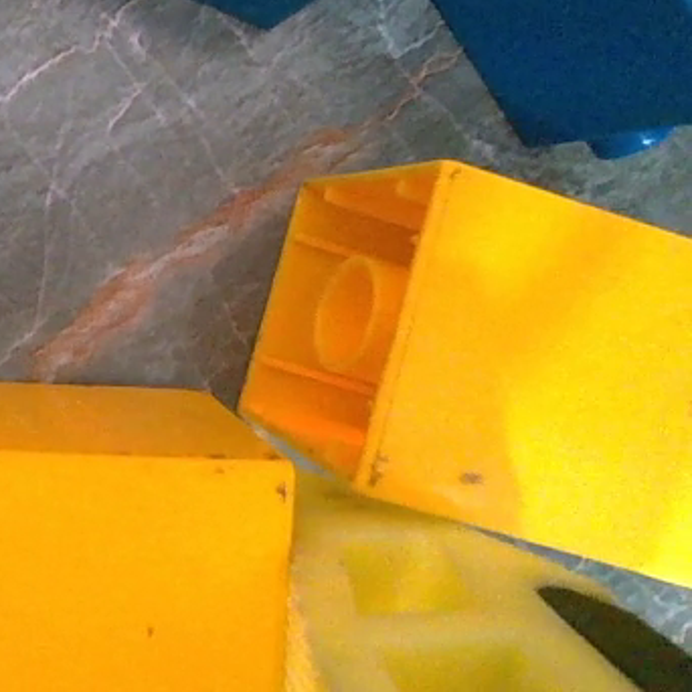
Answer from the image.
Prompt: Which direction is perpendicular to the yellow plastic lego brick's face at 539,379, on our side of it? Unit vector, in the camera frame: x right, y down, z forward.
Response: (0.44, 0.12, -0.89)

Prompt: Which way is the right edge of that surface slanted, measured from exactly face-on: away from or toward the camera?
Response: away

